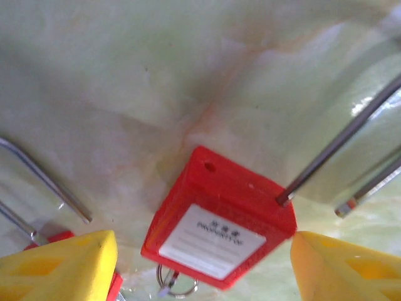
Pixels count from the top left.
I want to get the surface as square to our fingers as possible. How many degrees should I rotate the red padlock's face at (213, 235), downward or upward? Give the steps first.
Normal (right, down, forward): [-0.14, 0.55, -0.83]
Fingers: [0.02, -0.49, 0.87]
Result: turn it upward by 4°
